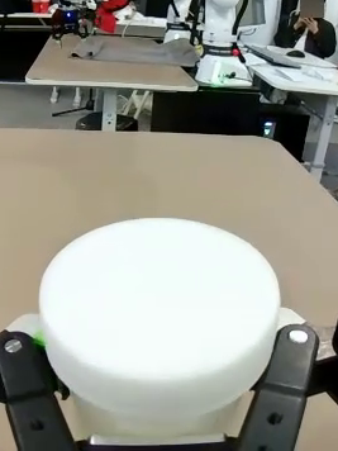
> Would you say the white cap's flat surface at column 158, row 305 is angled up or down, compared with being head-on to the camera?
Up.
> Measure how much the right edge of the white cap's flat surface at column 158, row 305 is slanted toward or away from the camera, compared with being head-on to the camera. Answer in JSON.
{"direction": "toward", "degrees": 2}
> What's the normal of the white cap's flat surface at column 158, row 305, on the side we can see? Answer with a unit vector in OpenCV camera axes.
x=-0.01, y=-0.81, z=-0.59
